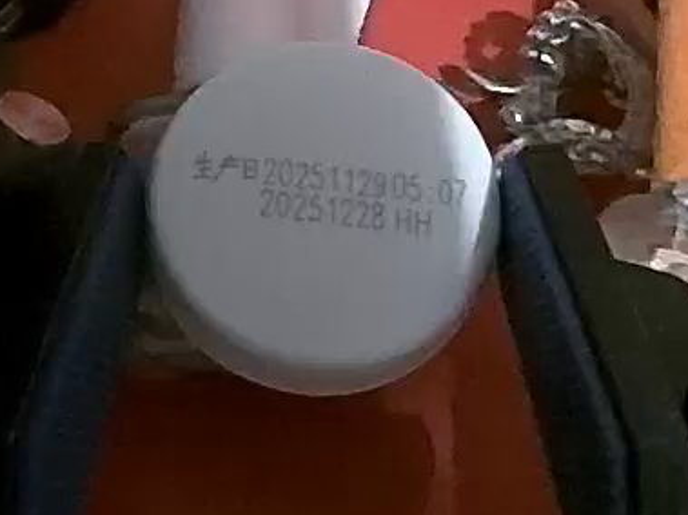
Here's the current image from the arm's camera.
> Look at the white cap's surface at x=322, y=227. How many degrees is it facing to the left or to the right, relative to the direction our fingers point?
2° left
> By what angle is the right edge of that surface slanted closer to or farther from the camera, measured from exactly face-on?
1° closer
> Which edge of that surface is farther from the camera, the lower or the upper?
upper
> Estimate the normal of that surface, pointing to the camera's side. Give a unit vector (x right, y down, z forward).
x=0.00, y=-0.19, z=-0.98
